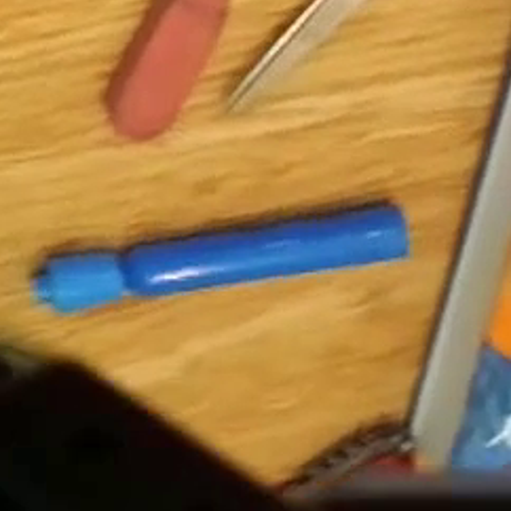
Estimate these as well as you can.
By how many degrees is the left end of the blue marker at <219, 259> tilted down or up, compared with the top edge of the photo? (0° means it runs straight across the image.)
9° down.
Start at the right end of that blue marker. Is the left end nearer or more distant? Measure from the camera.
Nearer.
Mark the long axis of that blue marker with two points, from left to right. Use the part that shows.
<34, 289> and <406, 228>
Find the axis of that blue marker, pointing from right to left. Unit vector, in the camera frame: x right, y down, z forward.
(-0.97, 0.17, -0.16)
